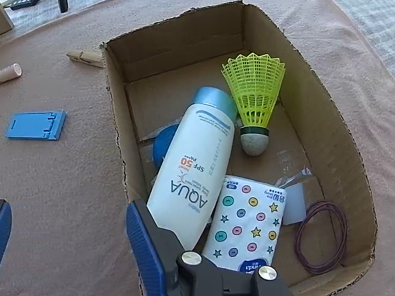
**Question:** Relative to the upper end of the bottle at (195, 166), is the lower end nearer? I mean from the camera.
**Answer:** yes

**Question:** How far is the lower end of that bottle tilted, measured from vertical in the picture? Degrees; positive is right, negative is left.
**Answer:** -18

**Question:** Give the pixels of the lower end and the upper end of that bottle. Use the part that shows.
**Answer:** (166, 242) and (217, 88)

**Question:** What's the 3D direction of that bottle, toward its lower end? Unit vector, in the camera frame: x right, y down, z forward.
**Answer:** x=-0.24, y=0.74, z=-0.62

